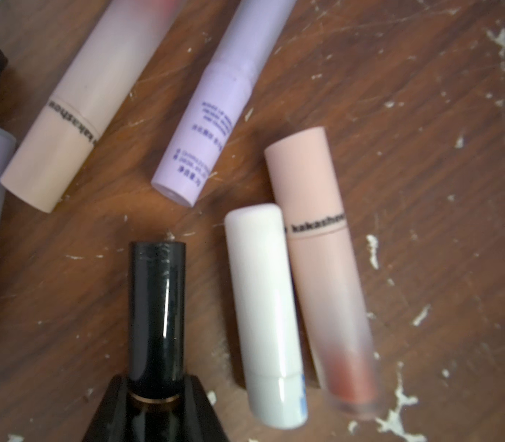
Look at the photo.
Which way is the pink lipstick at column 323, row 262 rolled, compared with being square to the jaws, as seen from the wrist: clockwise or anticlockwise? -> anticlockwise
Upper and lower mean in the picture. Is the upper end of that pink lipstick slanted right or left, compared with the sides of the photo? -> left
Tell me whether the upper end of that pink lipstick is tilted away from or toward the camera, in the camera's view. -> toward
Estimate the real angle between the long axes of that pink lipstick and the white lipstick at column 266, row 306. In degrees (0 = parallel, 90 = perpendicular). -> 9 degrees
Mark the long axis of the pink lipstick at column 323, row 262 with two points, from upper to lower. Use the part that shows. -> column 296, row 133 and column 353, row 414
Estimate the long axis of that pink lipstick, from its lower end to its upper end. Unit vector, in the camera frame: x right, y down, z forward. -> (-0.23, -0.97, -0.12)
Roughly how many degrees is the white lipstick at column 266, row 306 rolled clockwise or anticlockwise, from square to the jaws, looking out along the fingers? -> 8 degrees anticlockwise
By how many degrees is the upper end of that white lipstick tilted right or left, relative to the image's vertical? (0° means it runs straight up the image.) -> 6 degrees left
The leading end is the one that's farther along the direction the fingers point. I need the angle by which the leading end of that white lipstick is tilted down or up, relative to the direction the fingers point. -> 65 degrees up
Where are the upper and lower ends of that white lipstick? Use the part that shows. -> column 255, row 205 and column 279, row 429
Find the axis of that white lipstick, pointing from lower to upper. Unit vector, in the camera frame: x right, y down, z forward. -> (-0.12, -0.99, -0.02)
